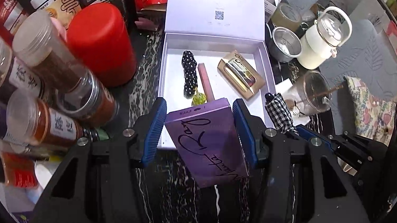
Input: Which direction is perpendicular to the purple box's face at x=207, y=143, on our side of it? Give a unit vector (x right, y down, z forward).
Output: x=0.01, y=0.49, z=-0.87
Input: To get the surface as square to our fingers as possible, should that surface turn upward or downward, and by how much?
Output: Turn it 5 degrees down
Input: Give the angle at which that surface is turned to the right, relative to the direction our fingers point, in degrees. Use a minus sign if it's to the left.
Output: 0
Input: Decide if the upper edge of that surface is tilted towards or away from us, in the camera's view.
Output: Towards
